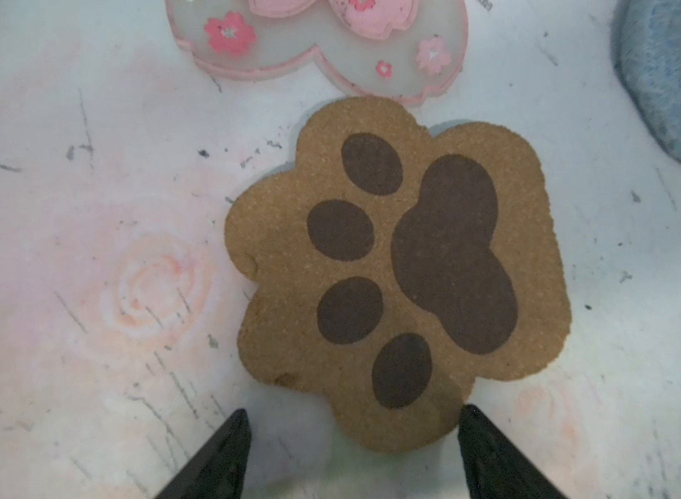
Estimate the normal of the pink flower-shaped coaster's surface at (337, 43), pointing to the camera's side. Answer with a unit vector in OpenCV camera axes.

(0.02, -0.14, -0.99)

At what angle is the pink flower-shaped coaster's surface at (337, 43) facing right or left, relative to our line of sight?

1 deg right

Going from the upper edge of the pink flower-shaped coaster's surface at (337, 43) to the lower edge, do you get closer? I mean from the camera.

Yes

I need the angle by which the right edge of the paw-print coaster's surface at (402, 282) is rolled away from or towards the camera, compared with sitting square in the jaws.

4 deg away

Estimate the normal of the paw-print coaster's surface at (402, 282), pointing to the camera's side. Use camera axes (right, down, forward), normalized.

(0.03, -0.14, -0.99)

